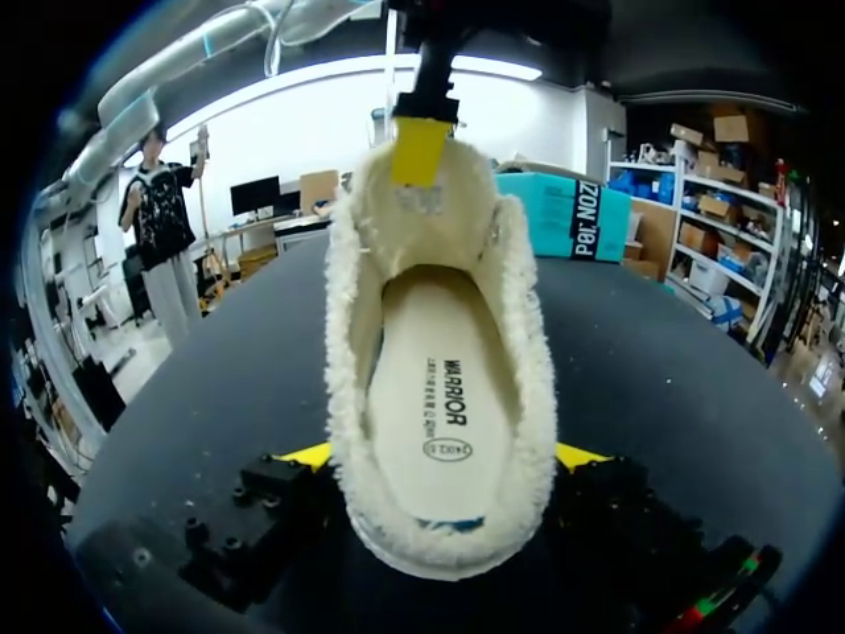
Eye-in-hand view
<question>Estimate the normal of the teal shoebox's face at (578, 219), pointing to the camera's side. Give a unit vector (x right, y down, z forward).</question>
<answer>(0.06, 0.45, -0.89)</answer>
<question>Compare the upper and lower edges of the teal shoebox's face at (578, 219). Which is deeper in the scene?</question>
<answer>Lower</answer>
